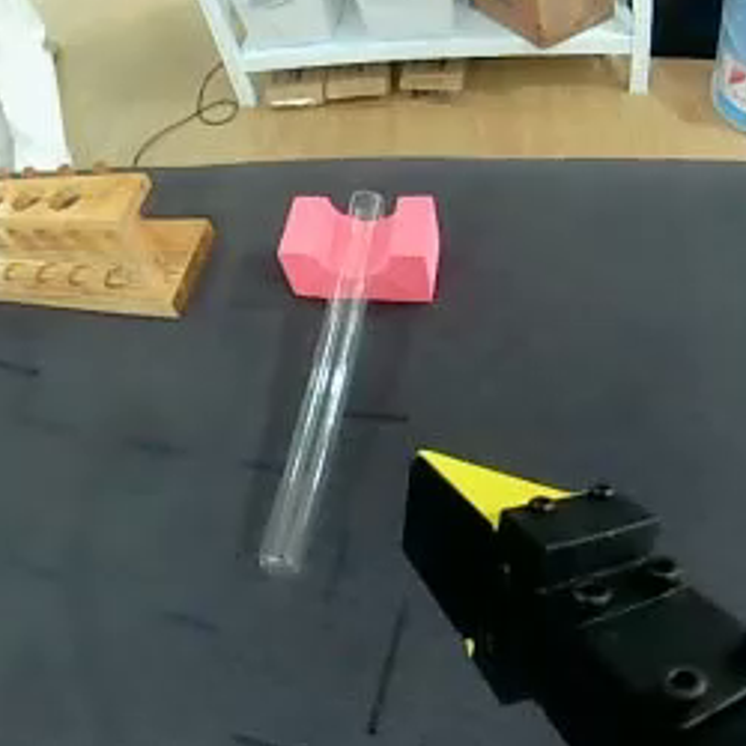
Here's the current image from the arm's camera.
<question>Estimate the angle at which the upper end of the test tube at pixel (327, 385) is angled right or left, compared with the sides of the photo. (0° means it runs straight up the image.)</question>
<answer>14 degrees right</answer>
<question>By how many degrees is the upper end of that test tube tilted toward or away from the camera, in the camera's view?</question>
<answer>20 degrees away</answer>
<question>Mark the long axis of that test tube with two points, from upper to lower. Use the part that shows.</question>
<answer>(370, 191) and (274, 575)</answer>
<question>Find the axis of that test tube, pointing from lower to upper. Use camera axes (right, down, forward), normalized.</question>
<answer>(0.19, -0.92, 0.34)</answer>
